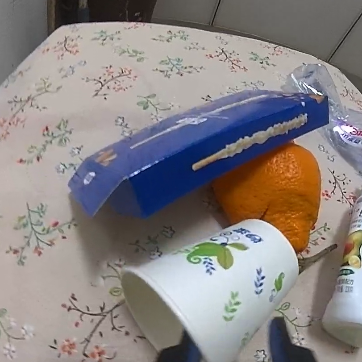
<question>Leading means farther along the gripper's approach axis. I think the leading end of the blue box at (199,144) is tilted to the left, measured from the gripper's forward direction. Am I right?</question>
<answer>No</answer>
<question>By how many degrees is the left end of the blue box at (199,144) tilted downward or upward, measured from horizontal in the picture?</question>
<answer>Downward by 23°</answer>
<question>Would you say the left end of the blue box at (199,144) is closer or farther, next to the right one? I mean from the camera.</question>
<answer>Closer</answer>
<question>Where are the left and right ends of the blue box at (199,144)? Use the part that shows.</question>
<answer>(78,206) and (327,100)</answer>
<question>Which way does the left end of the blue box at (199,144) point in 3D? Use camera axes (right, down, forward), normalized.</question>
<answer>[-0.84, 0.42, -0.33]</answer>
